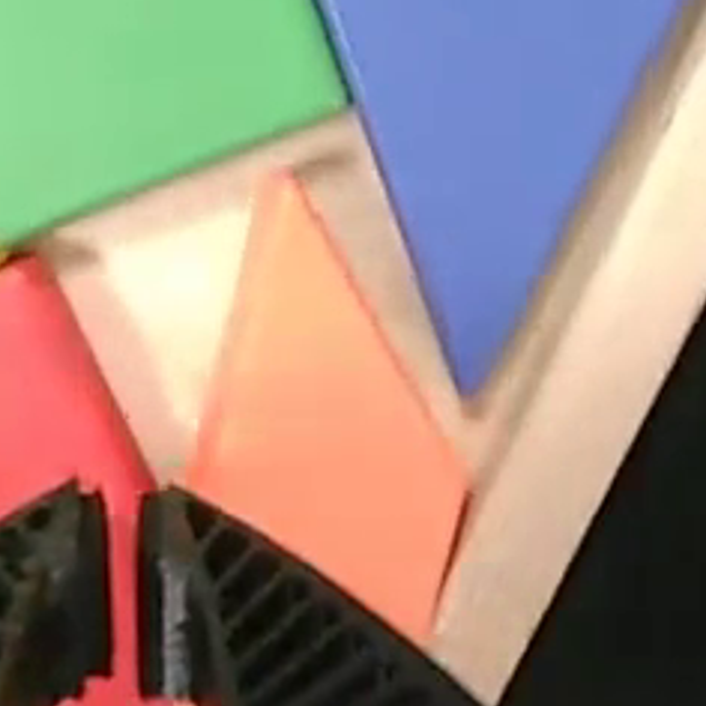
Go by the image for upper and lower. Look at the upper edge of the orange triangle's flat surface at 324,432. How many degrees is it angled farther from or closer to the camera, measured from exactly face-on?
closer by 20 degrees

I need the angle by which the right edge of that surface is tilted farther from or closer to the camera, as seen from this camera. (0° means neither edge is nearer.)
farther by 1 degree

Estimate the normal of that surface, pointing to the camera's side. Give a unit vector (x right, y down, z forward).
(0.03, 0.29, -0.96)

